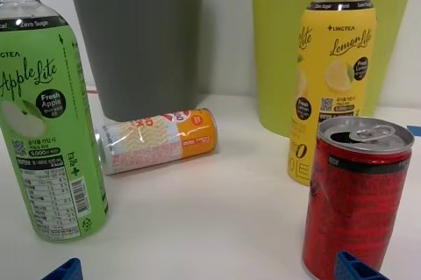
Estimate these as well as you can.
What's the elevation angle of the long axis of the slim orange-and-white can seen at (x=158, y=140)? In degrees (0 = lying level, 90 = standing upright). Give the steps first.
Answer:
Ends: right (x=216, y=128); left (x=99, y=153)
Axis, left to right (right, down, forward): x=0.90, y=-0.20, z=0.39
Up: x=-0.03, y=-0.92, z=-0.40
Result: 0°
